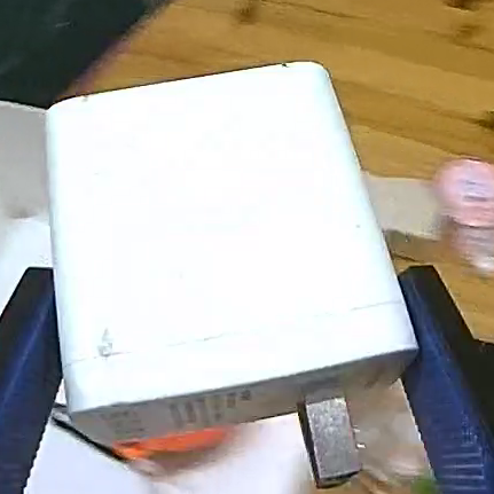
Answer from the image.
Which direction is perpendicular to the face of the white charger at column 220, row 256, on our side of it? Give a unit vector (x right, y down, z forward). (-0.04, -0.53, -0.85)
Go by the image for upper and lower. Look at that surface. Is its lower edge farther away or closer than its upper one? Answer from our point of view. Closer
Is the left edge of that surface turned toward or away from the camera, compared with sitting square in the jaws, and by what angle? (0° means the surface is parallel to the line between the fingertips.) 3 degrees away
